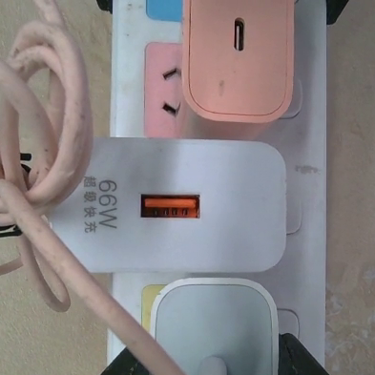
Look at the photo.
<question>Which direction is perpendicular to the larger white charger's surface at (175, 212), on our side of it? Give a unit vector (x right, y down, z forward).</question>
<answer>[0.05, -0.09, -0.99]</answer>
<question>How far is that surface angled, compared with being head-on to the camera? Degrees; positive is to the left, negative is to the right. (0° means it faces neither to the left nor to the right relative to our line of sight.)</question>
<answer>-1</answer>
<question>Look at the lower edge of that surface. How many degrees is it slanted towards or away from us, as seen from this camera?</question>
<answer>towards us by 1 deg</answer>
